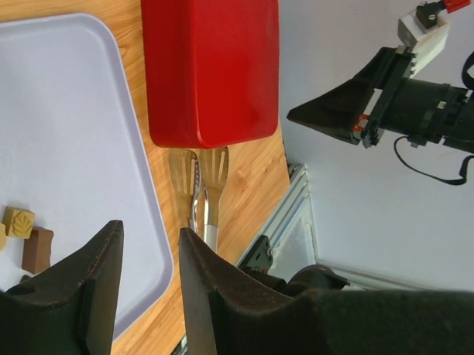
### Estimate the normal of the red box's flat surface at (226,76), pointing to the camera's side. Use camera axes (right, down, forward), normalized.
(0.85, 0.09, -0.52)

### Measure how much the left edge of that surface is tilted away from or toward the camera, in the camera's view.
toward by 57°

